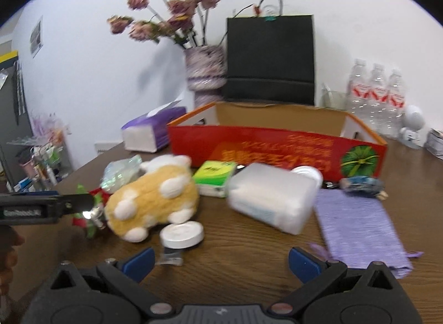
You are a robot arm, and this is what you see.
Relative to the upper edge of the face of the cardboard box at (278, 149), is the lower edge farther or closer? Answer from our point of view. Farther
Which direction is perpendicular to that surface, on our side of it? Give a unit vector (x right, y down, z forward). (-0.27, 0.46, -0.84)
